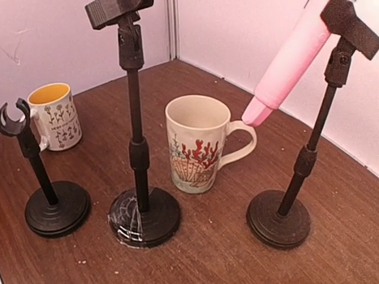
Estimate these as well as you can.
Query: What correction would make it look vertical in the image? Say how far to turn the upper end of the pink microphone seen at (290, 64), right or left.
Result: turn it left by 33°
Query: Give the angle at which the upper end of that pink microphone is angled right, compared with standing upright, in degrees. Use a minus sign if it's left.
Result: 21
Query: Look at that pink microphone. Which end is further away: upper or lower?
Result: lower
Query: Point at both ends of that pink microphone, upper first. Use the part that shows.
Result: (329, 1) and (248, 125)
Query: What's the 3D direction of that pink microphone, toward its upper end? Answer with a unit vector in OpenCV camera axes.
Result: (0.44, -0.71, -0.55)
